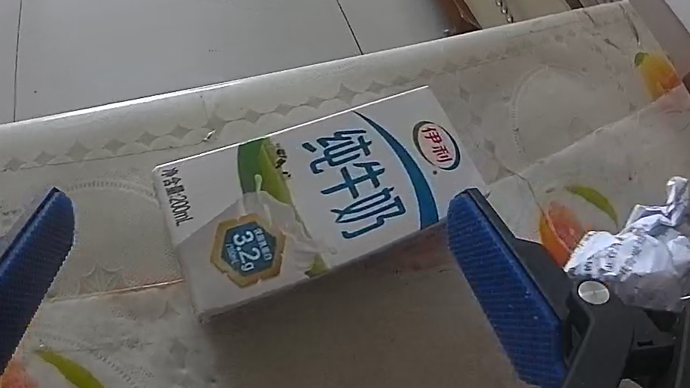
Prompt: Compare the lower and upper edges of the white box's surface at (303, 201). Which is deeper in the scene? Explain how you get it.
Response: Normal (right, down, forward): [0.25, -0.33, -0.91]
Result: Upper

